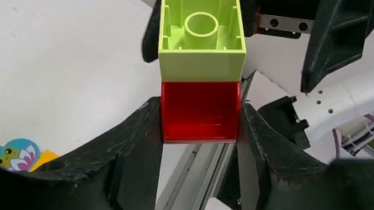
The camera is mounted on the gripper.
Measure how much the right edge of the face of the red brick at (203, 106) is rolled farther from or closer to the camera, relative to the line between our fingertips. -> 4° farther
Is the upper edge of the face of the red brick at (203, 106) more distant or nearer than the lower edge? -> Nearer
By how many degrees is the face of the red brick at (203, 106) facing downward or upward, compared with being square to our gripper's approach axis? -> 22° up
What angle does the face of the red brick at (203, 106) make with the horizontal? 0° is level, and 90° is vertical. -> 79°
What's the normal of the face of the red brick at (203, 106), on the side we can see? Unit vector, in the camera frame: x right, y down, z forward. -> x=-0.01, y=0.56, z=-0.83
